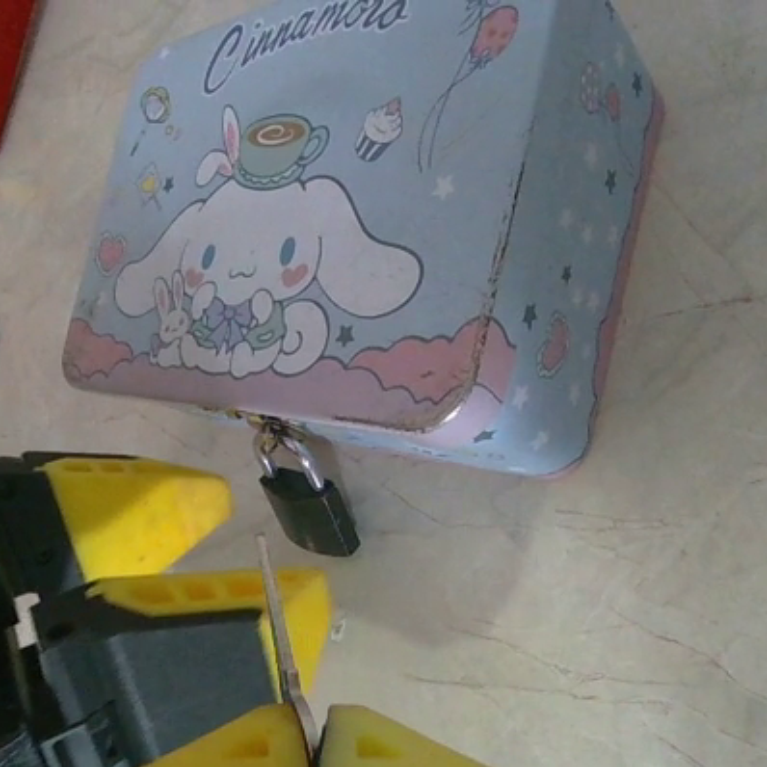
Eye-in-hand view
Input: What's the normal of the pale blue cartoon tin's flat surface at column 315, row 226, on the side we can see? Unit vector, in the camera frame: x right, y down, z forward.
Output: [-0.57, -0.24, -0.78]
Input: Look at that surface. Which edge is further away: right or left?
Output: left
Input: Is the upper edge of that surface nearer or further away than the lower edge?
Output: further away
